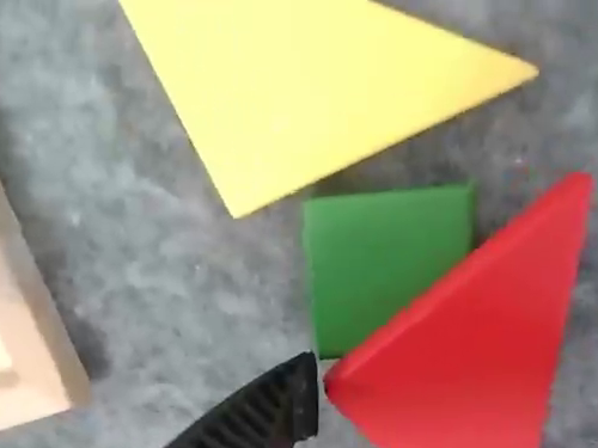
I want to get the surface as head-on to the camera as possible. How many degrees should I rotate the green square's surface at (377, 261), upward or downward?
turn it up by 11°
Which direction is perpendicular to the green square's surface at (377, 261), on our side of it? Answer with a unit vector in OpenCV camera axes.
(-0.13, 0.12, -0.98)
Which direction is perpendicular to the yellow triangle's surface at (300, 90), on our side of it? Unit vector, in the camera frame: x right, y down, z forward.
(-0.15, 0.11, -0.98)
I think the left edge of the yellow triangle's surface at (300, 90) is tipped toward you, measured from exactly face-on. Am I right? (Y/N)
N
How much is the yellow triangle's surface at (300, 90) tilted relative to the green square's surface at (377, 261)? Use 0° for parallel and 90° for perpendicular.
1°
